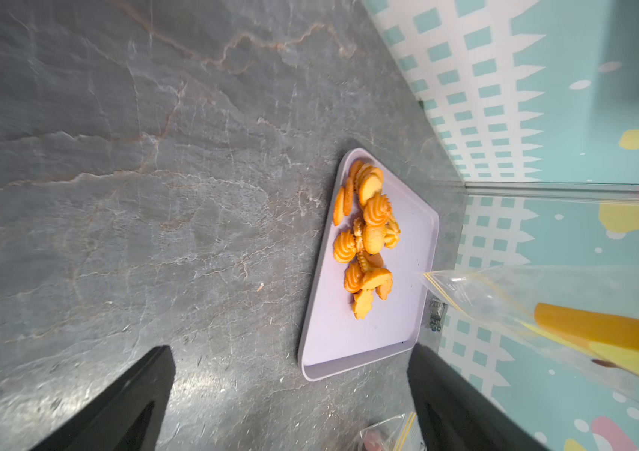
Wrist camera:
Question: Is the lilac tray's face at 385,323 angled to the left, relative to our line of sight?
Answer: no

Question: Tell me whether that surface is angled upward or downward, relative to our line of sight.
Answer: down

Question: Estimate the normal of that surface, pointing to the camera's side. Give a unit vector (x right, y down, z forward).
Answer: (0.76, 0.13, -0.63)

